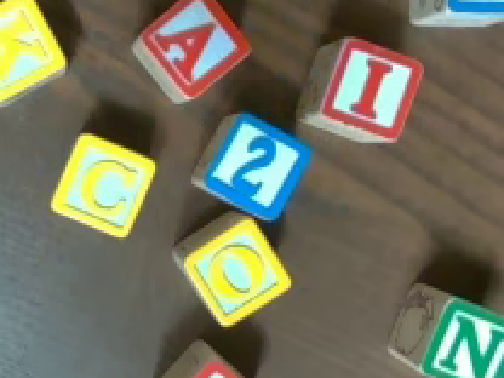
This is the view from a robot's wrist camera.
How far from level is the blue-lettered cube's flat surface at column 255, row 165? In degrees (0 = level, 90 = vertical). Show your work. Normal (right, down, forward): x=0.25, y=0.04, z=-0.97
Up: x=0.24, y=0.06, z=-0.97
Result: 1°
